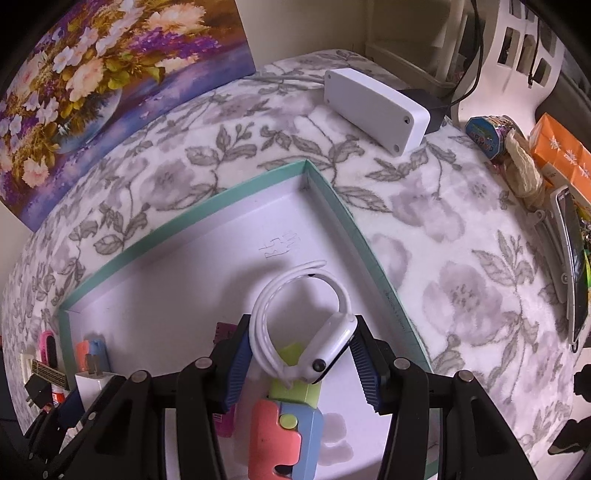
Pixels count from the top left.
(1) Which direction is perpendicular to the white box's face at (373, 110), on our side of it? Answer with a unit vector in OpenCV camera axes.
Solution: [-0.83, 0.48, -0.26]
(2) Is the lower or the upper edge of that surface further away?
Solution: the lower edge
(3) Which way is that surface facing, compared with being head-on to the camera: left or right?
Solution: left
